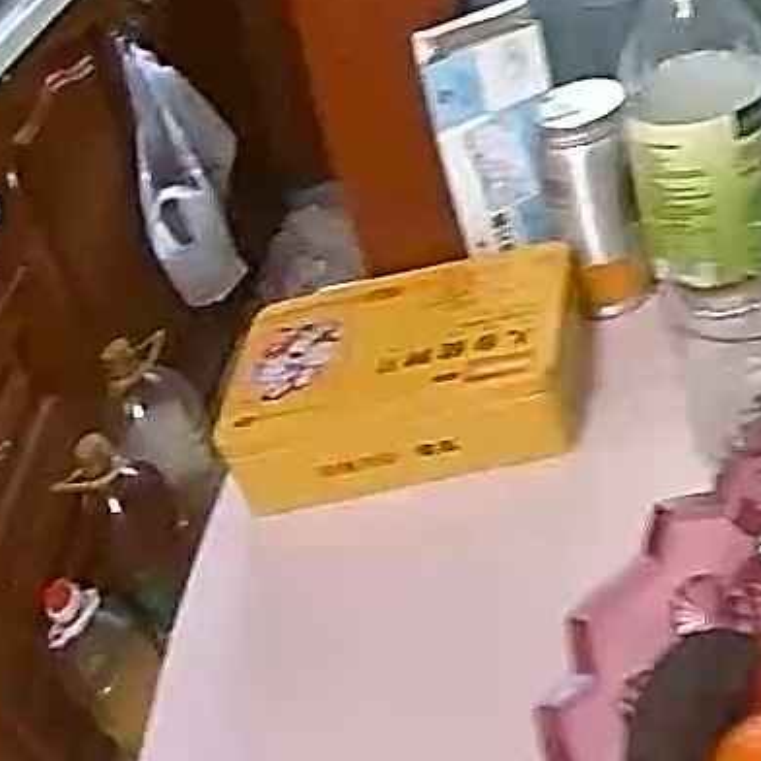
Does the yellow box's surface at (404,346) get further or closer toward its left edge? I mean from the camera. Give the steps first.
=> Normal (right, down, forward): [-0.35, -0.73, -0.59]
Result: further
